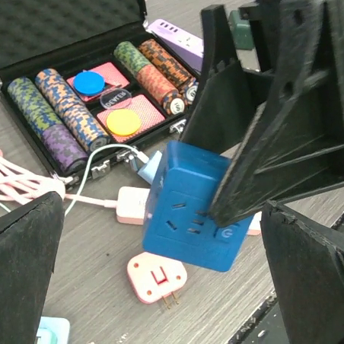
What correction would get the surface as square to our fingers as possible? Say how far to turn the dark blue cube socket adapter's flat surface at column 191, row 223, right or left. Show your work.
Normal (right, down, forward): [-0.02, 0.37, -0.93]
Fingers: [-0.01, -0.78, 0.62]
Result: turn it 2° right
